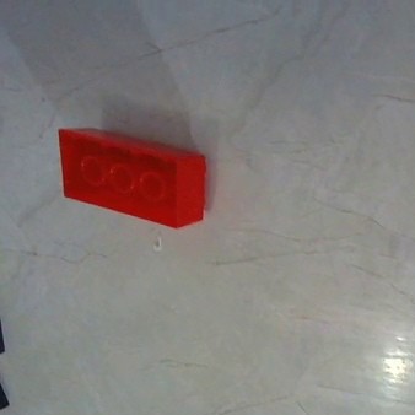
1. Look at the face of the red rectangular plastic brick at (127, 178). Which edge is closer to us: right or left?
right
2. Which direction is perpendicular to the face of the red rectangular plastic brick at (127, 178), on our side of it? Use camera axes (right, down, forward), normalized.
[-0.56, 0.10, -0.82]
